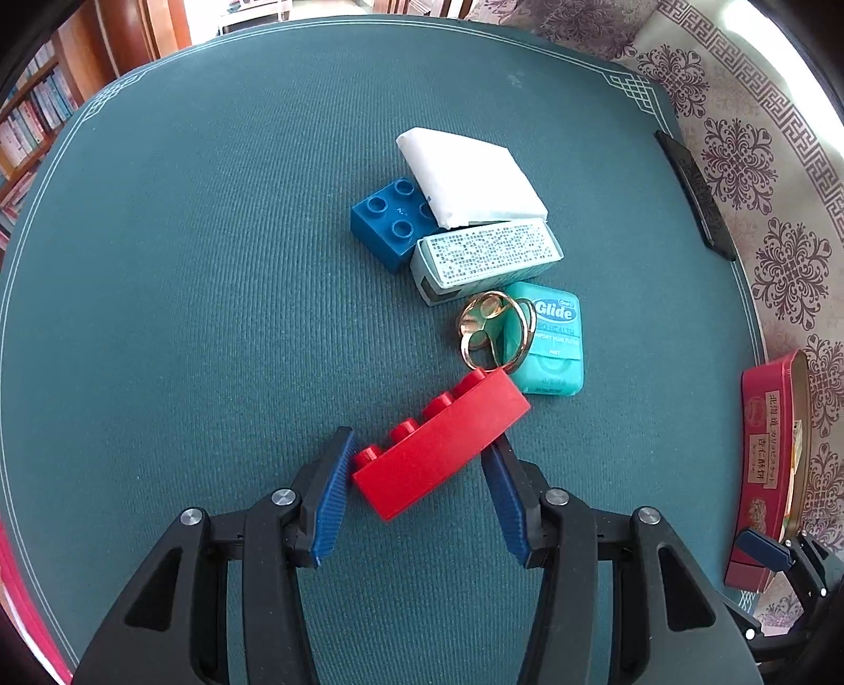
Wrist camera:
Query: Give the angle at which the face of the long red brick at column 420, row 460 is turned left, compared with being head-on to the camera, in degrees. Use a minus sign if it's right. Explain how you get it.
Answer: Normal (right, down, forward): [0.11, -0.25, -0.96]
Result: -6
